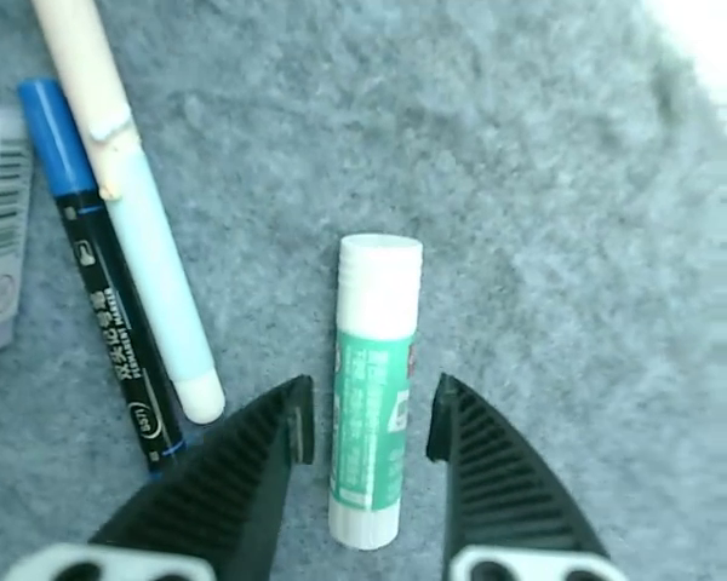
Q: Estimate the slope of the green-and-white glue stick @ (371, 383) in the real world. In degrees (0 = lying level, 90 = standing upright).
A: 1 deg.
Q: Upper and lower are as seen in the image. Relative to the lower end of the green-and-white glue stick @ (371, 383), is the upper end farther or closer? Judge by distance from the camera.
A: Closer.
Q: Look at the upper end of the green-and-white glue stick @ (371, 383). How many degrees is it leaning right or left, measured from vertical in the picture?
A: 3 deg right.
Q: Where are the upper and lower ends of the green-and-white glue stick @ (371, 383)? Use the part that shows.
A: (379, 233) and (363, 550)
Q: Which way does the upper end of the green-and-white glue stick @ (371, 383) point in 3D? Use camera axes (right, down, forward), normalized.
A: [0.04, -0.96, -0.29]
